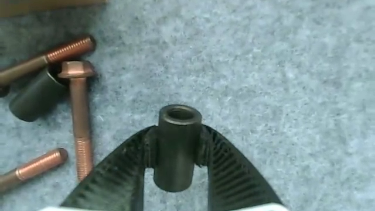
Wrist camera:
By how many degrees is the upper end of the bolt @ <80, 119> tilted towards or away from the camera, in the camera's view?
16° towards
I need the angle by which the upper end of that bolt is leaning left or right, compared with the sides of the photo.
5° left
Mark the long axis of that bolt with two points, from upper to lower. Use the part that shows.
<75, 61> and <86, 179>
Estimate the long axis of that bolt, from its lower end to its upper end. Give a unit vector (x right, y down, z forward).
(-0.03, -0.97, -0.24)
